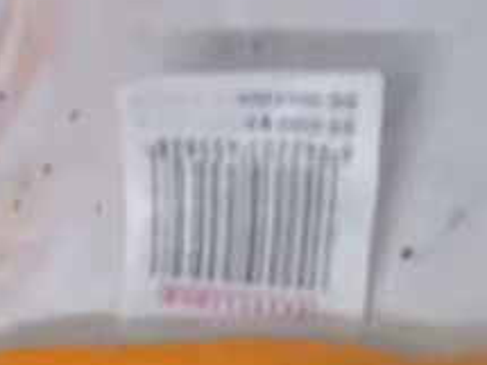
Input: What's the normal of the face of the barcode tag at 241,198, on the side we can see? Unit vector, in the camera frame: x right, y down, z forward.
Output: [-0.41, -0.33, -0.85]
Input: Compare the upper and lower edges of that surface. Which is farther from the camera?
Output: The upper edge
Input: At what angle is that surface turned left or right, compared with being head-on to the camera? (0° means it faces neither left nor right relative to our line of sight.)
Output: 26 degrees left
